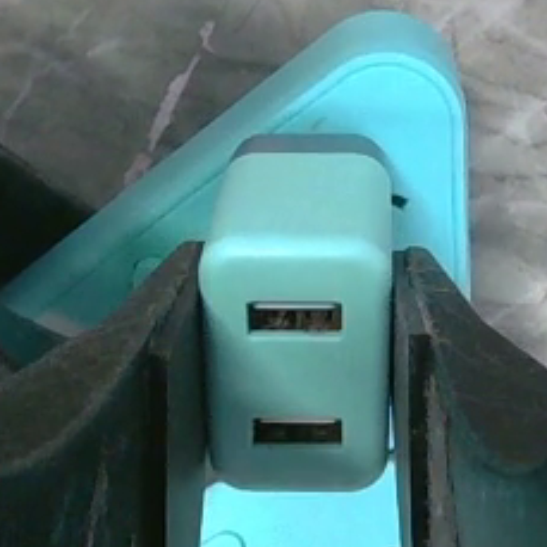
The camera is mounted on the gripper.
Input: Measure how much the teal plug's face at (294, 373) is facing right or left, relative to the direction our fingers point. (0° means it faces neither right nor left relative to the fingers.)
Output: 1° right
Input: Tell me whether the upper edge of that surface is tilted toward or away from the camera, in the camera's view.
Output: Toward the camera
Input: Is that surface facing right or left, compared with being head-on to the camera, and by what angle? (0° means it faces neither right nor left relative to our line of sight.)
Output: 3° left
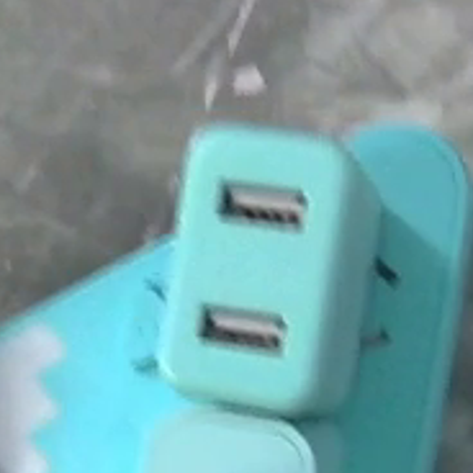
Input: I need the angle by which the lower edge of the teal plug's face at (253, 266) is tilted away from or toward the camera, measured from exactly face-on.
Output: 7° toward the camera
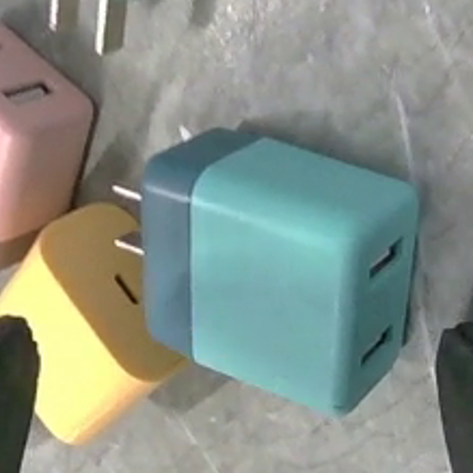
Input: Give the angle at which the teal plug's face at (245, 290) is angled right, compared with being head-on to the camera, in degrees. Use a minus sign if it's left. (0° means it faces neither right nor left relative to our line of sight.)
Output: -38
